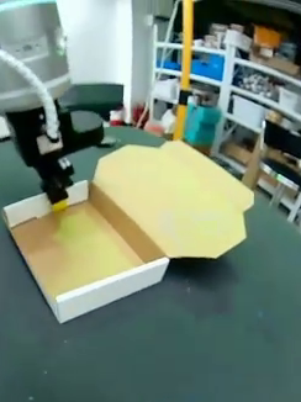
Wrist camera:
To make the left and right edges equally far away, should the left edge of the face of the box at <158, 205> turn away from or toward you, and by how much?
Turn it 2° toward me.
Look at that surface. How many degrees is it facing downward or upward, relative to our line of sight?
45° up.
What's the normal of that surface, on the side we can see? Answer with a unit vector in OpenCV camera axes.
[-0.05, -0.72, -0.69]
